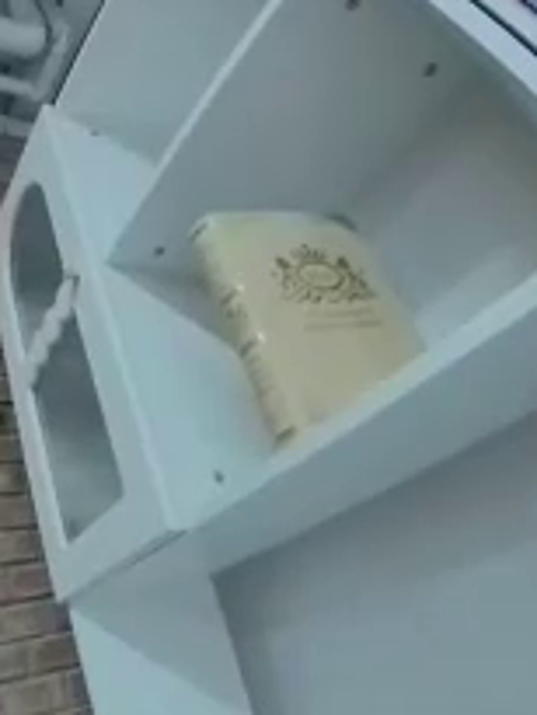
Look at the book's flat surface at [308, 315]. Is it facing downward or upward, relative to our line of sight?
up
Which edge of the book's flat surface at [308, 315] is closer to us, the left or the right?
left
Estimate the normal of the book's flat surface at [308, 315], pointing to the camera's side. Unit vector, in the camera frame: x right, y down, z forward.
[0.38, -0.53, -0.75]
